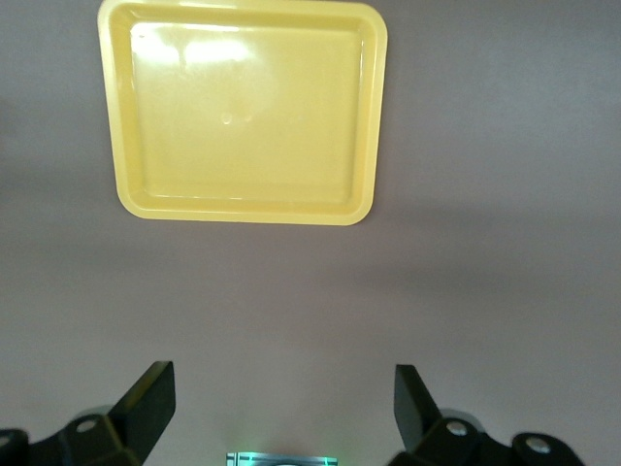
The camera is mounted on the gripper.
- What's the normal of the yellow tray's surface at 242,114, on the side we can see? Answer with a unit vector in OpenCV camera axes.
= [0.02, 0.30, -0.95]
